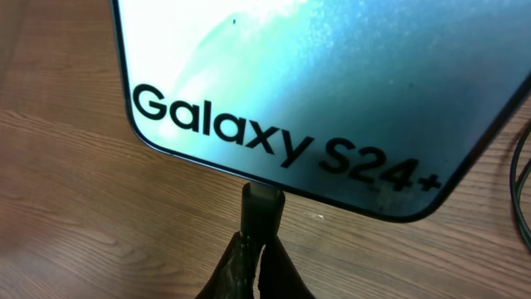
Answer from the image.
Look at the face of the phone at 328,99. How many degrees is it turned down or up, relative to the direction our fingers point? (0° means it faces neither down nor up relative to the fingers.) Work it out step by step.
Normal (right, down, forward): (-0.24, 0.49, -0.84)
Fingers: (0.00, -0.42, 0.91)
Result: 6 deg down
